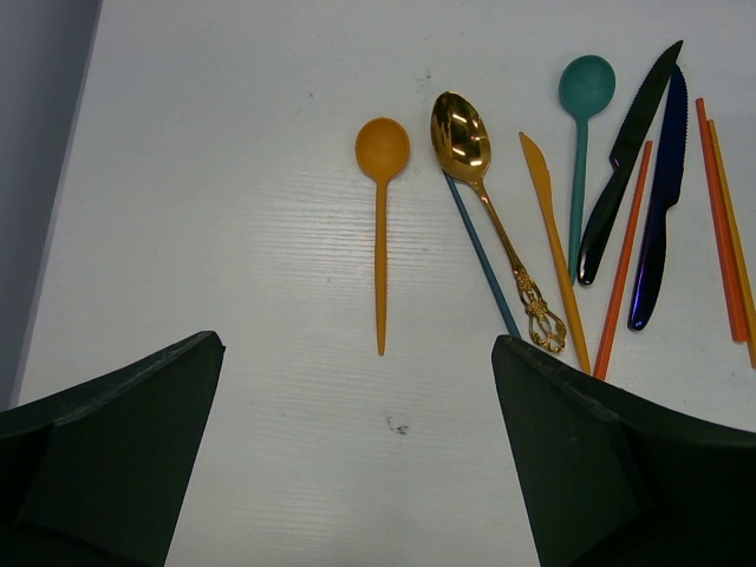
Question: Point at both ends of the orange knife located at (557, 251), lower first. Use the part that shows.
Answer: (586, 374) and (528, 130)

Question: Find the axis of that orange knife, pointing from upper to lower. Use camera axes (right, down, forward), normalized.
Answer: x=0.15, y=0.96, z=-0.22

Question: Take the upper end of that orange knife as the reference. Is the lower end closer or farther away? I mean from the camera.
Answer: closer

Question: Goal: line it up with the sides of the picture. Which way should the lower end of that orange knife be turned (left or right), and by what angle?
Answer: turn it 13 deg left

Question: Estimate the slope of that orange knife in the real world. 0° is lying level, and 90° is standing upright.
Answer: 1 deg

